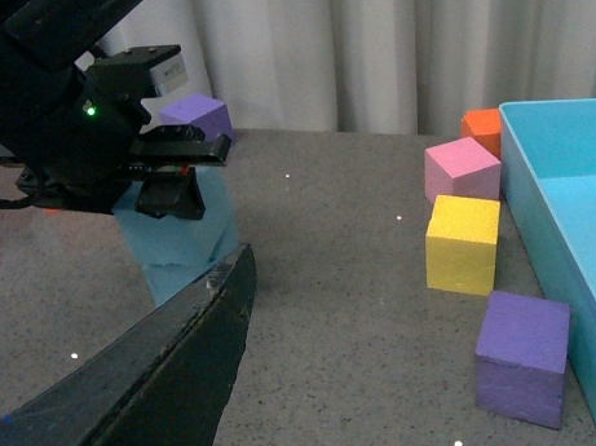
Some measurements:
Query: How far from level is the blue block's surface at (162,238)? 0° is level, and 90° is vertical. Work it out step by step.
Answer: Normal (right, down, forward): (-0.04, 0.69, -0.72)
Up: (-0.14, -0.77, -0.62)
Result: 85 degrees.
